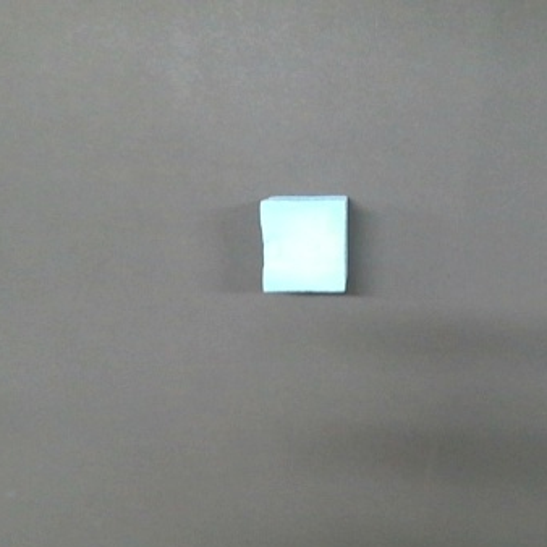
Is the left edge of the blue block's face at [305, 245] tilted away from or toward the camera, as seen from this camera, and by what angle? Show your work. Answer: Normal (right, down, forward): [-0.15, 0.11, -0.98]
Result: 6 deg away from the camera
